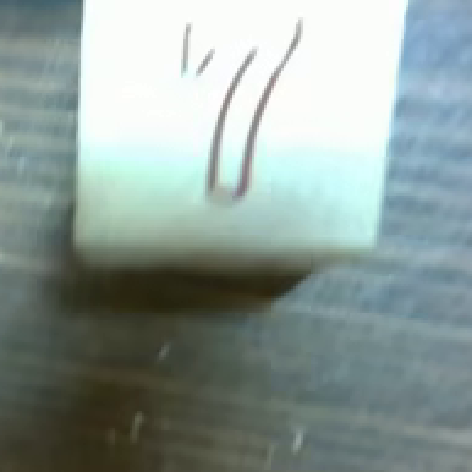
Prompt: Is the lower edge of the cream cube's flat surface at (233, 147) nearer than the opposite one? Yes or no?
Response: Yes

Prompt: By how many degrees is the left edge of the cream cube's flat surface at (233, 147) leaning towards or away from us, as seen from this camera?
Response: 5 degrees towards

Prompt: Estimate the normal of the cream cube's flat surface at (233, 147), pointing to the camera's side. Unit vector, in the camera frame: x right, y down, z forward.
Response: (0.10, -0.08, -0.99)

